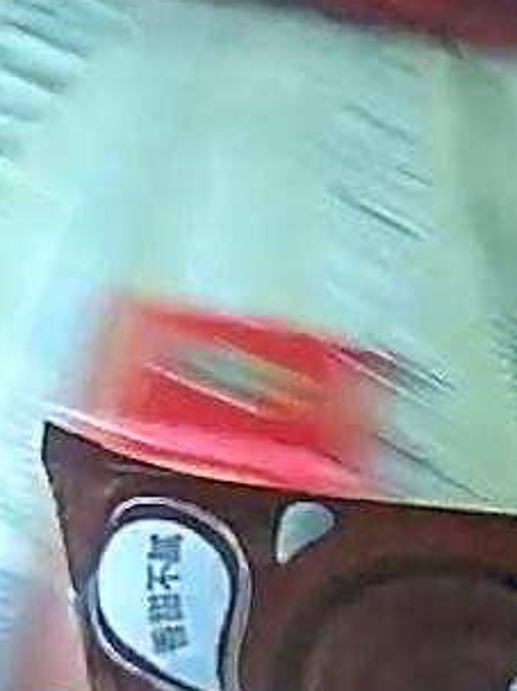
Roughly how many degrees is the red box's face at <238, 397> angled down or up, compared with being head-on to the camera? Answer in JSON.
{"direction": "up", "degrees": 58}
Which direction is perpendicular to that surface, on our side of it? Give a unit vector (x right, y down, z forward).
(0.17, -0.86, -0.49)
